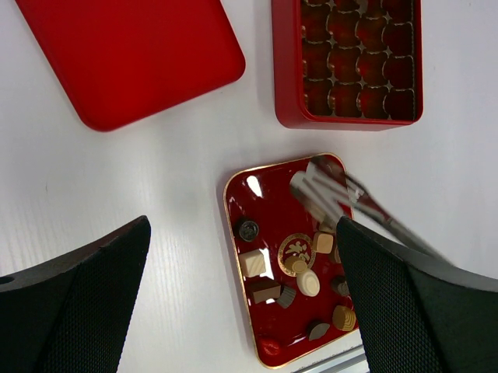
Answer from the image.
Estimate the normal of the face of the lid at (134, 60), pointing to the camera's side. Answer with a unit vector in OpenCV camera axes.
x=0.37, y=0.02, z=-0.93

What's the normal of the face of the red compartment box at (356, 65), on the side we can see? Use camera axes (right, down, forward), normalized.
x=0.29, y=0.02, z=-0.96

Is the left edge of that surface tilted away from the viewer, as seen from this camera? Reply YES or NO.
NO

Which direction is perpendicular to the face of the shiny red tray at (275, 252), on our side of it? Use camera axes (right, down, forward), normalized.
x=0.38, y=0.01, z=-0.93

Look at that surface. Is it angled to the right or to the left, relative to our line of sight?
to the right

